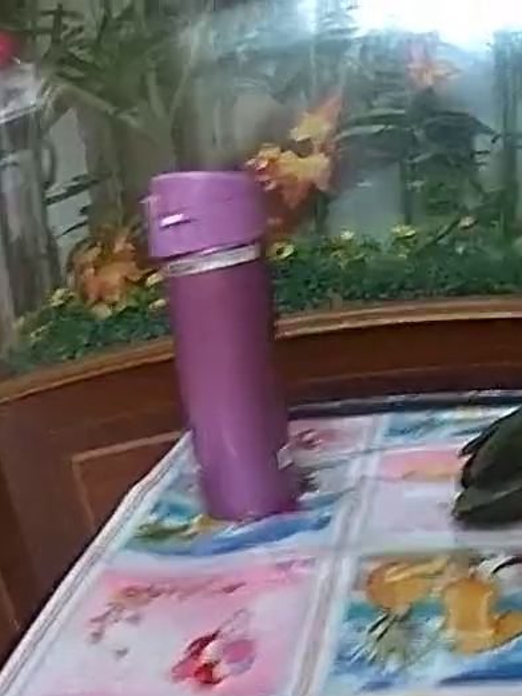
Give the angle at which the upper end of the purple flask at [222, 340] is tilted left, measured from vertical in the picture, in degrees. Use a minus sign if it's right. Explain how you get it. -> Ends: upper [202, 166]; lower [251, 518]
Result: 8
